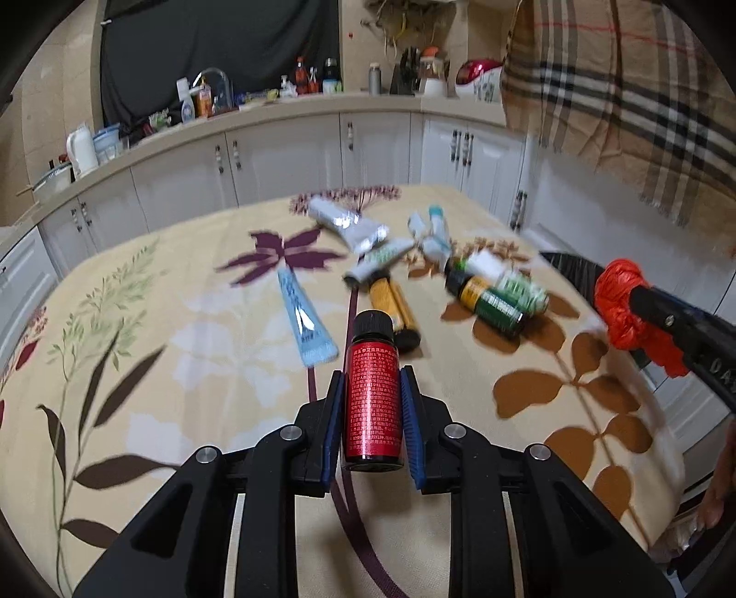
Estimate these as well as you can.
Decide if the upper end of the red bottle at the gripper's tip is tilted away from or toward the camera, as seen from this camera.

Away.

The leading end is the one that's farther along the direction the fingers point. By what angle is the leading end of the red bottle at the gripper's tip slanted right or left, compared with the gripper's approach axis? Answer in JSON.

{"direction": "right", "degrees": 2}

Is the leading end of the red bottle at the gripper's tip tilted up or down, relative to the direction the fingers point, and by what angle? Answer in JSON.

{"direction": "up", "degrees": 31}

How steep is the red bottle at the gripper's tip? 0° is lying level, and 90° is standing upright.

4 degrees.

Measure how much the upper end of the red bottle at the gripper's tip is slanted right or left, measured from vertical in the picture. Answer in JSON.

{"direction": "right", "degrees": 1}

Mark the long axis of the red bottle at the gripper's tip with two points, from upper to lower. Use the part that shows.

(375, 309) and (372, 472)

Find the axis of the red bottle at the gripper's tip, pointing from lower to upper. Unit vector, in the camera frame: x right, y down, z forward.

x=0.03, y=-0.70, z=0.71

